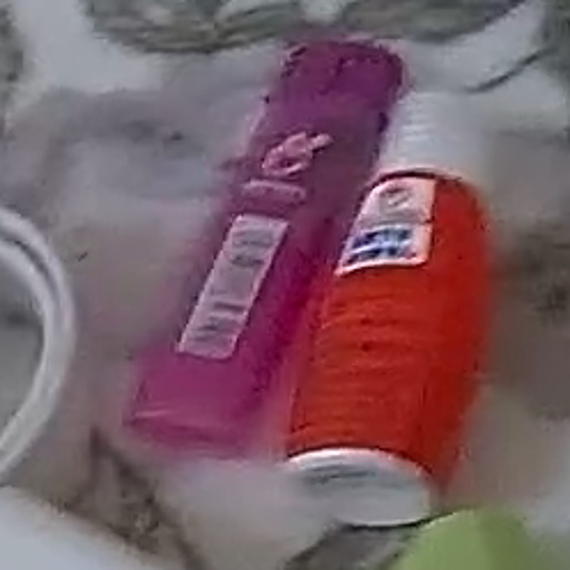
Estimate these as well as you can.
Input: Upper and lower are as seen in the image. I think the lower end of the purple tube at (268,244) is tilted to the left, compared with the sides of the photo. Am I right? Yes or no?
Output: yes
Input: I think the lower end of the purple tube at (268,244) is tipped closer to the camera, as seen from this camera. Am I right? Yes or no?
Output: yes
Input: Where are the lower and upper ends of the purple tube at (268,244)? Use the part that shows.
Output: (186,457) and (355,34)
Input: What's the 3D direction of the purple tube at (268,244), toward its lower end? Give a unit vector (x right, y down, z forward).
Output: [-0.30, 0.82, -0.49]
